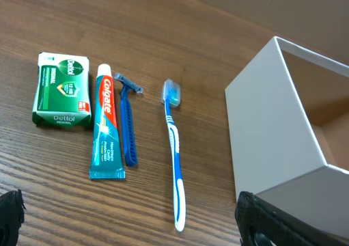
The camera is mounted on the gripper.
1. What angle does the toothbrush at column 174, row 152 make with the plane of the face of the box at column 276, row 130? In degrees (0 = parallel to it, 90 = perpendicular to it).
9 deg
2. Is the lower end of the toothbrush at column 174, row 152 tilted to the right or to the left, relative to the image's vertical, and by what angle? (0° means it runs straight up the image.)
to the right by 6 deg
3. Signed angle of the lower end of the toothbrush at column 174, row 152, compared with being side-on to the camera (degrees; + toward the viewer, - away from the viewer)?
31
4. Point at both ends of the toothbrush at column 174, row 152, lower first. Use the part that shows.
column 182, row 231 and column 167, row 79
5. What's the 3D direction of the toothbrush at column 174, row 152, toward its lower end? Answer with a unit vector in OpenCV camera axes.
x=0.09, y=0.81, z=-0.58
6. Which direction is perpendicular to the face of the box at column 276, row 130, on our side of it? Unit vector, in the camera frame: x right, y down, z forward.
x=-0.91, y=-0.29, z=-0.29
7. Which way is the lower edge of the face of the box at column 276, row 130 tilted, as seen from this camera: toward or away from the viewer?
toward the viewer
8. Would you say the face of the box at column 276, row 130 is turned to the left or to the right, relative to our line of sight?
to the left
